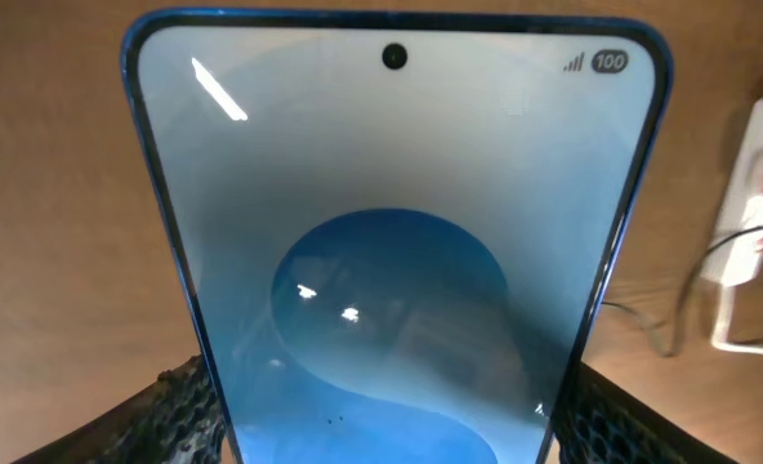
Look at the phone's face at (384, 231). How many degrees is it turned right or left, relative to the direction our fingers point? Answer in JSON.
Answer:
{"direction": "right", "degrees": 1}
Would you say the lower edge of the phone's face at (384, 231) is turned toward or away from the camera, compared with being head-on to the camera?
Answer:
Away
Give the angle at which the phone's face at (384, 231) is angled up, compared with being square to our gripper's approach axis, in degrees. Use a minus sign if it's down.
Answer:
-1
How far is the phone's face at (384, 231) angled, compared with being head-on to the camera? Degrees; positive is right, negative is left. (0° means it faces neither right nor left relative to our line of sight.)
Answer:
-1
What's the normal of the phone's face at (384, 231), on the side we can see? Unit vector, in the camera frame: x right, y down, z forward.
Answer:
x=-0.02, y=0.45, z=-0.89
